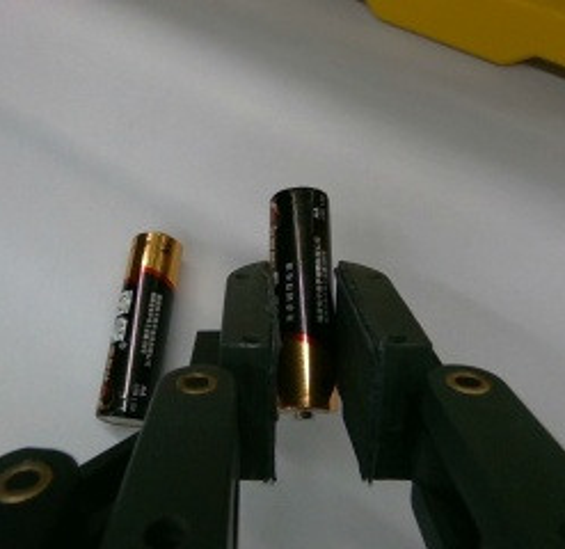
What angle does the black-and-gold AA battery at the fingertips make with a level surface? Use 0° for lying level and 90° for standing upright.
1 deg

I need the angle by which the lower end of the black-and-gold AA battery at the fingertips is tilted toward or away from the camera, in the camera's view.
Toward the camera by 23 deg

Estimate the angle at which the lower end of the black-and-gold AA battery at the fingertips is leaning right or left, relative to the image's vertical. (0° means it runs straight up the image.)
Right by 3 deg

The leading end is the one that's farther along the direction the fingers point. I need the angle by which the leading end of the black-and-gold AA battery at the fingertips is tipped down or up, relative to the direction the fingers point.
Up by 48 deg

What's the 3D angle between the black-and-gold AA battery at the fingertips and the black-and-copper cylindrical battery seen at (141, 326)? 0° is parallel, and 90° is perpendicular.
8 deg

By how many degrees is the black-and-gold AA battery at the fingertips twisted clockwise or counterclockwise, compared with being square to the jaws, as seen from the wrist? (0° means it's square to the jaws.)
Counterclockwise by 1 deg

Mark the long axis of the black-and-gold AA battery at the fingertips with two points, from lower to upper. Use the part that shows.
(309, 417) and (297, 188)

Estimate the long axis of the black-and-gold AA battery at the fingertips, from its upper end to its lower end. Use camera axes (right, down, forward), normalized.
(0.03, 0.91, -0.42)

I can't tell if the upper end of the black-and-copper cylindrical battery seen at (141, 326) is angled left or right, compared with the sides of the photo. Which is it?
Right

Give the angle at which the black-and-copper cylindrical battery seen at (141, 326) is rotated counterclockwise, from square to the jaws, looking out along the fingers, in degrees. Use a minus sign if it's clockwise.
-9

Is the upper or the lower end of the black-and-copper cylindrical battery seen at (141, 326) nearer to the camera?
The lower end

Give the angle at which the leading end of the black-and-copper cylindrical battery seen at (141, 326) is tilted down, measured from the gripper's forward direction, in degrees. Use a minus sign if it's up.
-49

